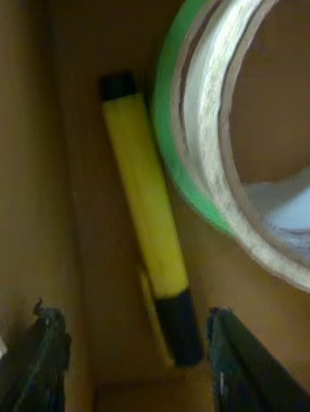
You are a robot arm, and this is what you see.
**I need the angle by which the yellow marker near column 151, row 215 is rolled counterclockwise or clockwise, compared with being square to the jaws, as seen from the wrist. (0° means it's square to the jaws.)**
14 degrees counterclockwise

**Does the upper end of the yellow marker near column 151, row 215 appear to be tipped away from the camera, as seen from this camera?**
no

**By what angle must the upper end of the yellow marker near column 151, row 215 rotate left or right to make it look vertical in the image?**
turn it 13 degrees right

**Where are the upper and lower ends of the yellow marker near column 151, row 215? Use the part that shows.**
column 117, row 73 and column 187, row 365

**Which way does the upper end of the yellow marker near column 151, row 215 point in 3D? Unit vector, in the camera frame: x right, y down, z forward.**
x=-0.22, y=-0.92, z=-0.32

